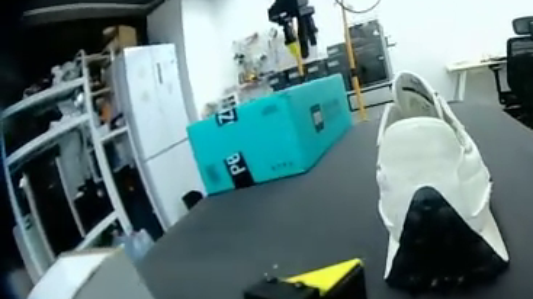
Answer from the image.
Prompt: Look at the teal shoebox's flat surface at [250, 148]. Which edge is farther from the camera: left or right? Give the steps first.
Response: Normal (right, down, forward): [-0.45, 0.30, -0.84]
Result: The left edge.

